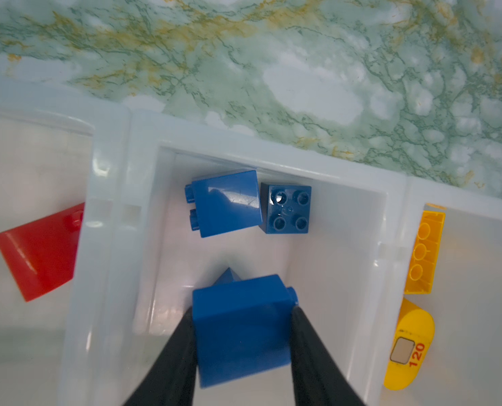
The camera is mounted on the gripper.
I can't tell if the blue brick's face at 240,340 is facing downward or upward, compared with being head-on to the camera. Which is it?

Downward

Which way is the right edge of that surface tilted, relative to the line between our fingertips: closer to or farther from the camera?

Farther from the camera

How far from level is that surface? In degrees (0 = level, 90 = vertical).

4 degrees

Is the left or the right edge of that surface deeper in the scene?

The right edge

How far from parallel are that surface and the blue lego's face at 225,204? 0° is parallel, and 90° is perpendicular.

4 degrees

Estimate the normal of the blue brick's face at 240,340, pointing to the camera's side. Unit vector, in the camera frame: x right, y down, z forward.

x=0.22, y=0.22, z=-0.95

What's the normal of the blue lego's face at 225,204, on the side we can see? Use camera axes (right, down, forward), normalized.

x=0.27, y=0.15, z=-0.95

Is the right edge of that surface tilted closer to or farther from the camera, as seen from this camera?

Farther from the camera

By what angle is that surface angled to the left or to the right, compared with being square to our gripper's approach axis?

13 degrees to the right

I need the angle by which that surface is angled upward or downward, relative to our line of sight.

9 degrees downward

